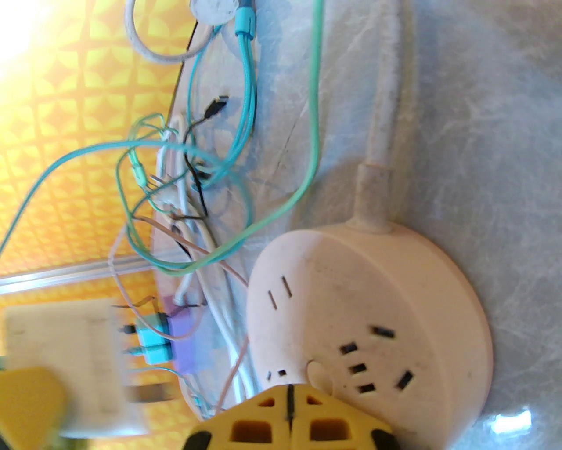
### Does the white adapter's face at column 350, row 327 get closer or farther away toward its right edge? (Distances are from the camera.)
Closer

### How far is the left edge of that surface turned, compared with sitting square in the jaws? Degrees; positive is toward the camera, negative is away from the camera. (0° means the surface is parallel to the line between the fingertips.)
-55

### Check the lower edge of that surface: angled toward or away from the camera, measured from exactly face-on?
Away from the camera

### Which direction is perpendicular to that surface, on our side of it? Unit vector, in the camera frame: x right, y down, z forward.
x=-0.83, y=0.09, z=-0.55

